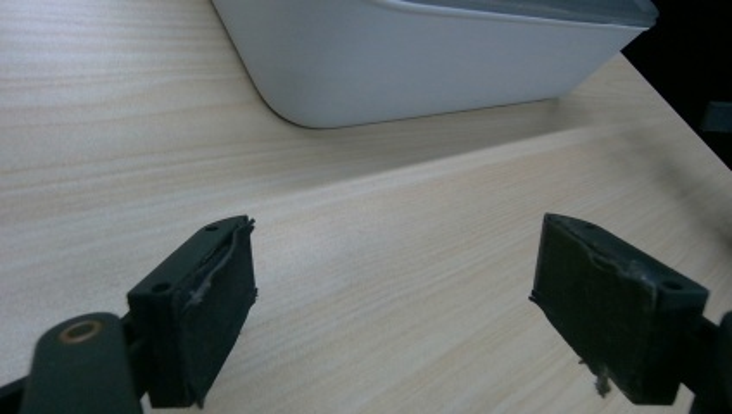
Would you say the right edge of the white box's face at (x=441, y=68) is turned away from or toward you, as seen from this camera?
Away from me.
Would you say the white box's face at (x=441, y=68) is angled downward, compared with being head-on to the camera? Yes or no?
Yes.
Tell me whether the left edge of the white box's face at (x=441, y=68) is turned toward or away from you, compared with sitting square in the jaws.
Toward me.
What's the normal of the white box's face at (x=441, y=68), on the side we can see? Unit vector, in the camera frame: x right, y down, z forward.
x=0.42, y=0.87, z=-0.25
